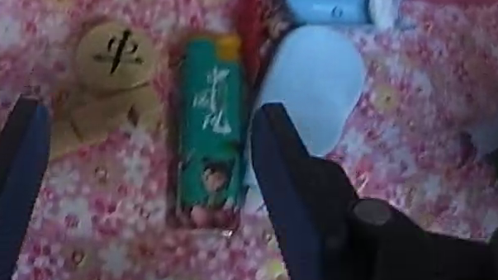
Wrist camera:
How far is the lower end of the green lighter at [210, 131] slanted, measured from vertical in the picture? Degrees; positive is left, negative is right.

2

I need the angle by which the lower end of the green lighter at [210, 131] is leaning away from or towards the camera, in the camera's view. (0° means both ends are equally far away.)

19° towards.

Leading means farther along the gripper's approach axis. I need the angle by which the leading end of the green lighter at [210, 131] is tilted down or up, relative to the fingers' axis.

40° up.

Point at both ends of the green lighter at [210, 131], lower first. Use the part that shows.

[205, 228] and [212, 33]

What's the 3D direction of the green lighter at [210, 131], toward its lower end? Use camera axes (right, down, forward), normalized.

(0.01, 0.96, -0.29)

